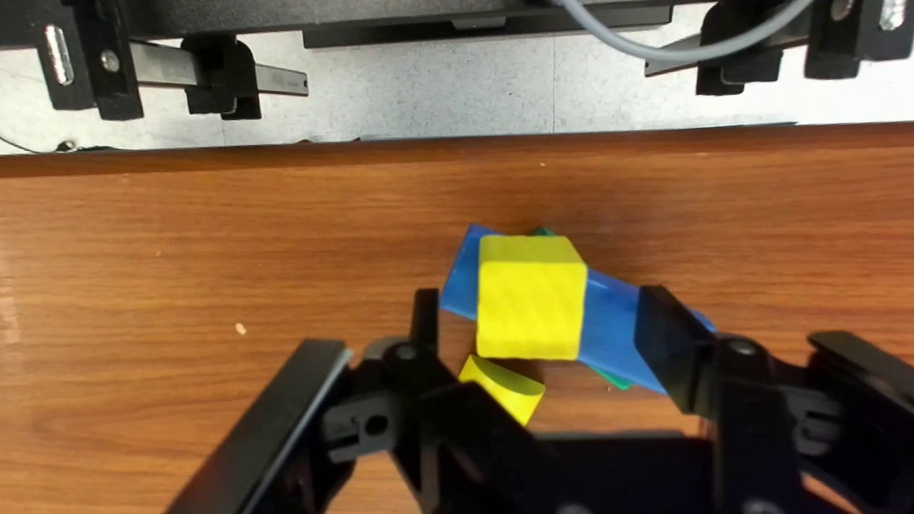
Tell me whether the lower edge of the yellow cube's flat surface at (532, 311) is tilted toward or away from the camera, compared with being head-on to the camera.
Away
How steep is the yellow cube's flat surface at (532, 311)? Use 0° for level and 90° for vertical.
4°
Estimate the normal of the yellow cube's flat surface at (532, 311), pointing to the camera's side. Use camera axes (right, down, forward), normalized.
[-0.03, 0.33, -0.94]
